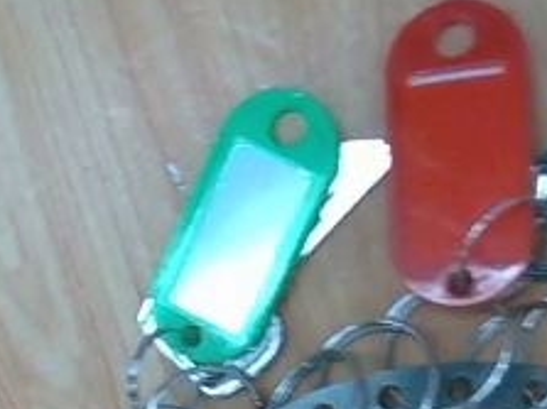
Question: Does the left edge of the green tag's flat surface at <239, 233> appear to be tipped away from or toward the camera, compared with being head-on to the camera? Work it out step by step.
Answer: Normal (right, down, forward): x=-0.19, y=-0.12, z=-0.97
Result: Away from the camera.

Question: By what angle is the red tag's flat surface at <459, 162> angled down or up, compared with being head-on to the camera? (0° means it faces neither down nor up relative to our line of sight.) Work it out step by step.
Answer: Normal (right, down, forward): x=-0.20, y=-0.20, z=-0.96
Result: Up by 13°.

